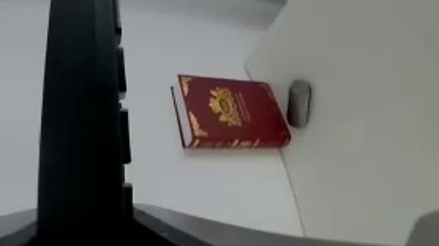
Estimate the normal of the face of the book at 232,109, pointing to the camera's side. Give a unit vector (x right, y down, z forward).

x=0.47, y=-0.44, z=-0.77

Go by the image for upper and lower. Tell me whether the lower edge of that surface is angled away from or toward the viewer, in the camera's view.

toward the viewer

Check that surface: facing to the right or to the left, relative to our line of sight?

to the right

